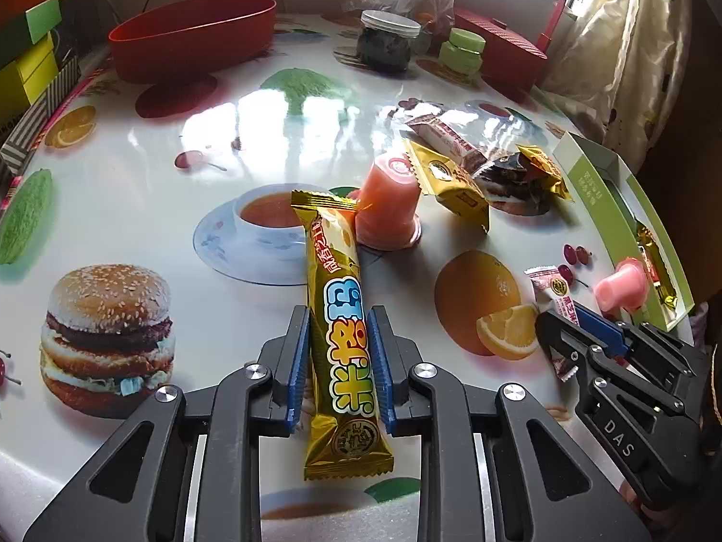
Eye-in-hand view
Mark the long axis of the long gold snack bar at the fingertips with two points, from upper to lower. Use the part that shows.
x=327, y=188 and x=349, y=477
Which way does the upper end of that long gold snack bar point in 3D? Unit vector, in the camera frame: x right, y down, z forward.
x=-0.11, y=-0.90, z=0.42
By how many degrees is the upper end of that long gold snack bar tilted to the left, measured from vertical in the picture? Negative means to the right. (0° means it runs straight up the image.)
4
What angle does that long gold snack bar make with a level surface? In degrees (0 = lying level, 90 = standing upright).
1 degree
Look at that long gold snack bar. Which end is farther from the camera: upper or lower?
The upper end
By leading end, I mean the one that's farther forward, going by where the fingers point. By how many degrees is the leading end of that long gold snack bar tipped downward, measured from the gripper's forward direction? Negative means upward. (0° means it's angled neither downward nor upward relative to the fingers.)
-43
